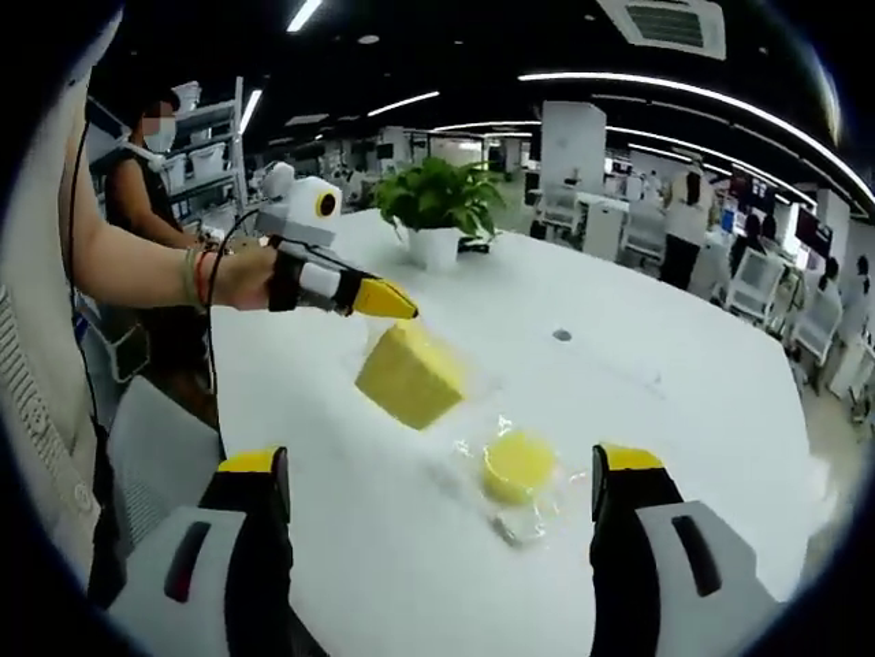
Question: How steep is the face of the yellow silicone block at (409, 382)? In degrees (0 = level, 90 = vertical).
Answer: 70 degrees.

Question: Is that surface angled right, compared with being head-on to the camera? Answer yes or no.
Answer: No.

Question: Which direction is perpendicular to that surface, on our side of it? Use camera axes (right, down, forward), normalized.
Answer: (-0.21, 0.22, -0.95)

